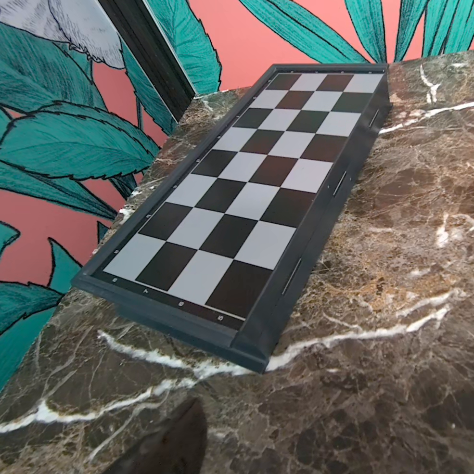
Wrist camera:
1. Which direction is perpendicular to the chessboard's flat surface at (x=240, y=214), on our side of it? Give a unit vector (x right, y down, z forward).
[-0.43, -0.62, -0.66]
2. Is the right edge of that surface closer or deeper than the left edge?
Closer.
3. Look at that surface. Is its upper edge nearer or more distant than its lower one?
More distant.
